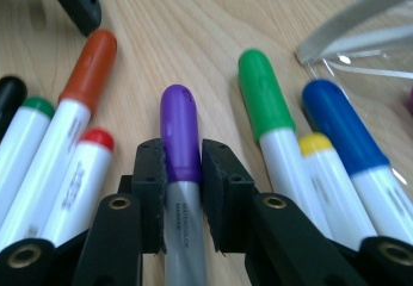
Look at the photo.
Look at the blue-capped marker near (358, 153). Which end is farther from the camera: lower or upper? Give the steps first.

Ends: upper (316, 79); lower (411, 242)
Axis, lower to upper (right, down, forward): [-0.26, -0.88, 0.39]
Result: the upper end

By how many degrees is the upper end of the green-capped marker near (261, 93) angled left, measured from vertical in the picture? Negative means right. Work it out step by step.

Ends: upper (248, 50); lower (274, 135)
Result: 17

